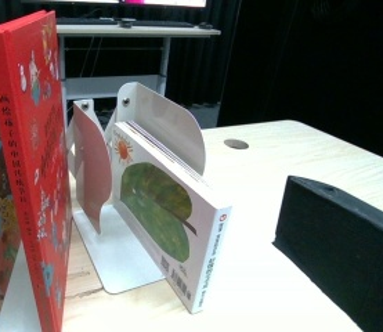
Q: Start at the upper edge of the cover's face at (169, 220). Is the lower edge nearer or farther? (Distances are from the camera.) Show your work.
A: Normal (right, down, forward): (-0.78, 0.21, -0.58)
Result: farther
